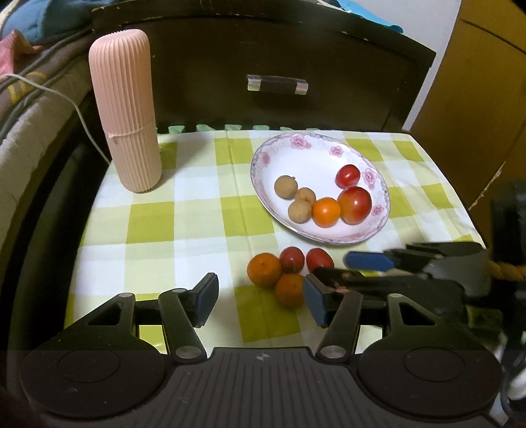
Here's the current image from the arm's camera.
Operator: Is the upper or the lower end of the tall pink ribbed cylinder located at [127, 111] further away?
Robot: Lower
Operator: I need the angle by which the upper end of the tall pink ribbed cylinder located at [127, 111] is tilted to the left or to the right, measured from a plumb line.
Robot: Right by 2 degrees
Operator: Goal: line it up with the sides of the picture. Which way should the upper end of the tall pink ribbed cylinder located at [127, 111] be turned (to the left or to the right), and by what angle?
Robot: Turn it right by 8 degrees
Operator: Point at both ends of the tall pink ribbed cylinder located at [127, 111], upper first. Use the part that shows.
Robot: [121, 31] and [142, 191]
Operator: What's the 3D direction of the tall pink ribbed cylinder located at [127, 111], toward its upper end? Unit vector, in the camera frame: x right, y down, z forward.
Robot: x=0.19, y=-0.61, z=-0.77
